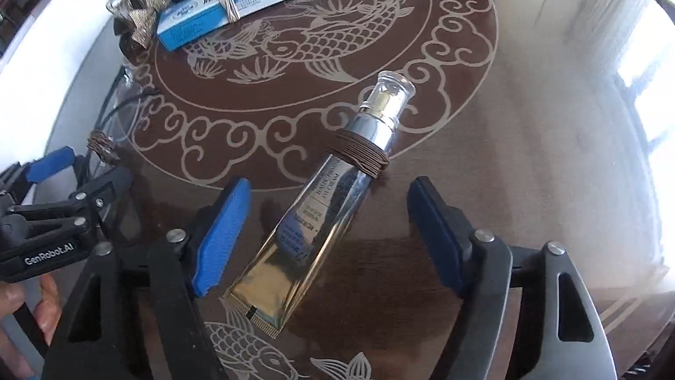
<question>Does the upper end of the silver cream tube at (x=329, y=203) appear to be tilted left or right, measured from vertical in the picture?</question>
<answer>Right.</answer>
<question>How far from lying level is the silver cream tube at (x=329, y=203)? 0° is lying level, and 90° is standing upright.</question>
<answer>7 degrees.</answer>
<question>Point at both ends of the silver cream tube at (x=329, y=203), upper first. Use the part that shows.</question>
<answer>(x=401, y=74) and (x=248, y=323)</answer>
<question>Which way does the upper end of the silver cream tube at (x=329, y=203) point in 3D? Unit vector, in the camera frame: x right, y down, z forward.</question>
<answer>(0.51, -0.86, 0.03)</answer>
